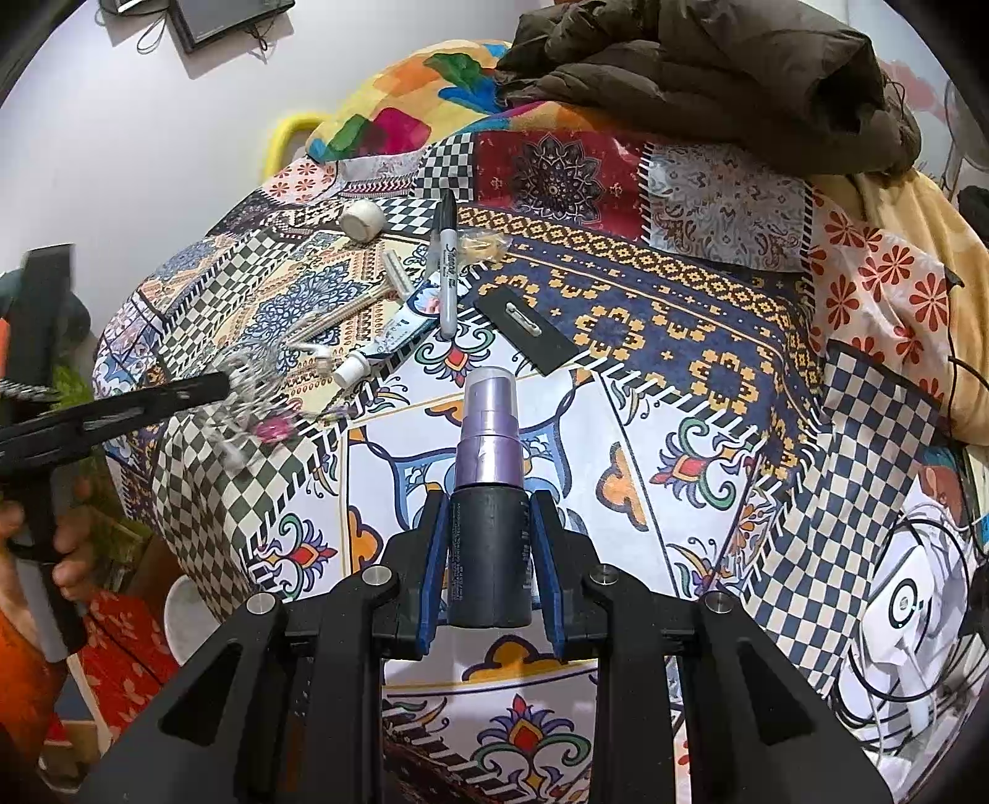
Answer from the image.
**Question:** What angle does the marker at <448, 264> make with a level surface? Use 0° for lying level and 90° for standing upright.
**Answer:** 16°.

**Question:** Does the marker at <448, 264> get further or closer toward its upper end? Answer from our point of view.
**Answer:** Further.

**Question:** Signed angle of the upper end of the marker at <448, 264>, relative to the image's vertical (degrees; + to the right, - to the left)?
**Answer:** 0

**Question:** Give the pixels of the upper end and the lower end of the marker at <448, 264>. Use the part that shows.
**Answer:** <448, 188> and <449, 339>

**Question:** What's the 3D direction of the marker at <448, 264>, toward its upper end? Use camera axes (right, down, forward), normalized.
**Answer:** [-0.06, -0.95, 0.29]

